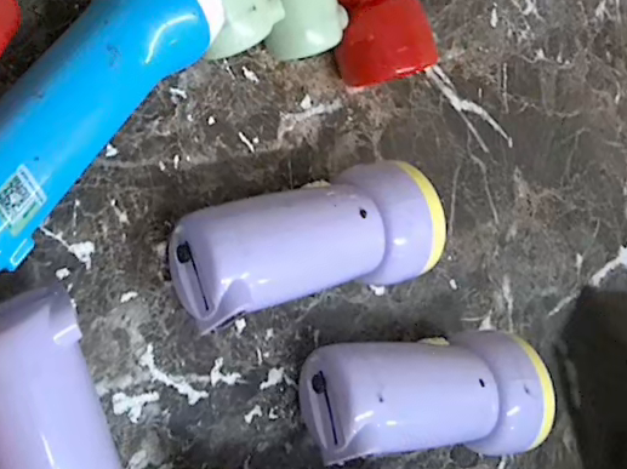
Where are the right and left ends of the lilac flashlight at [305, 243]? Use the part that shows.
[442, 205] and [171, 281]
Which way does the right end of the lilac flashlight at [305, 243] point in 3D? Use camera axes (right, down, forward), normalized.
[0.73, -0.20, 0.66]
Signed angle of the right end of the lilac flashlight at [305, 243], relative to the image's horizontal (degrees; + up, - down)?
16
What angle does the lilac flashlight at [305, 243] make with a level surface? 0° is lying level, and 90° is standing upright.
4 degrees.
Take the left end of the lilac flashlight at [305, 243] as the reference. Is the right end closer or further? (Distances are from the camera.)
Further.
